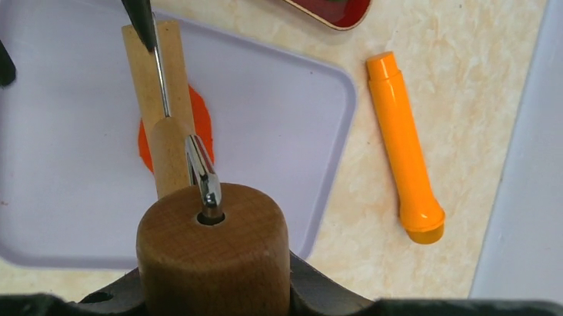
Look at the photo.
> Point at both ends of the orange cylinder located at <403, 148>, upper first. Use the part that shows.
<379, 54> and <426, 243>
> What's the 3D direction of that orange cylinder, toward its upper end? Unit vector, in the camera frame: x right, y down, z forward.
x=-0.36, y=-0.86, z=-0.36
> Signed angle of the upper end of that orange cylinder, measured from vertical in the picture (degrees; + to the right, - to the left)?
-14
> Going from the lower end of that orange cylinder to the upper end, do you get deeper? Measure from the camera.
No.
